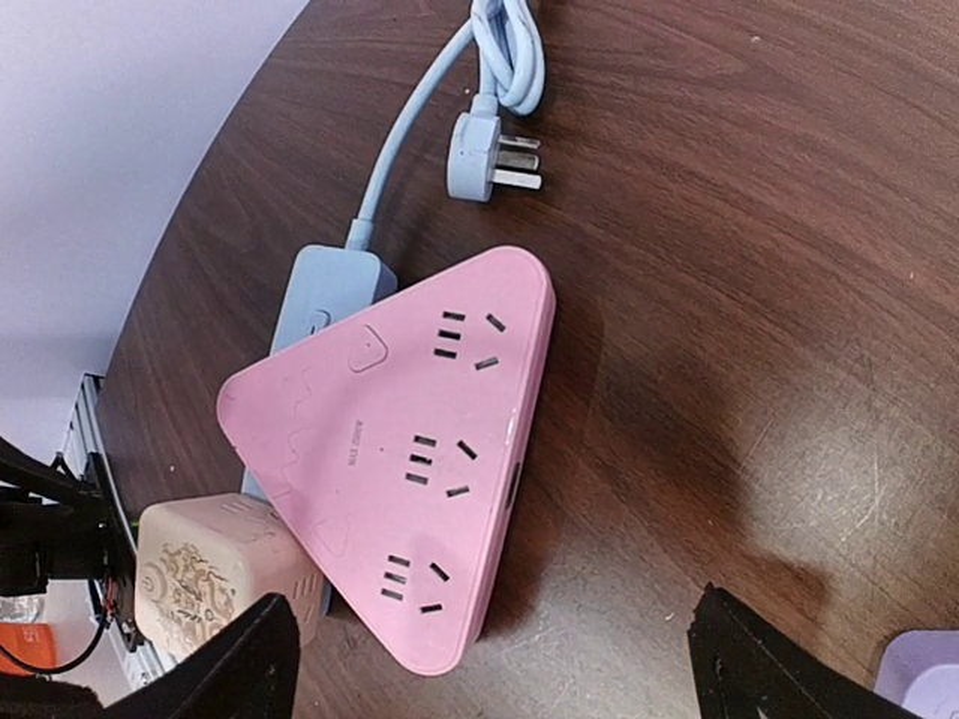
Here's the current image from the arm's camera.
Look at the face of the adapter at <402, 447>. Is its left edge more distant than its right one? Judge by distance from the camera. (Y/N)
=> Y
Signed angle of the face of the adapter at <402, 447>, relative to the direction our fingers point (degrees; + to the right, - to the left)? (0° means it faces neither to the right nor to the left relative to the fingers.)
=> -10
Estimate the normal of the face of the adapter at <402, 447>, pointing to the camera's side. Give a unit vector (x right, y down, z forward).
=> x=-0.18, y=-0.14, z=-0.97
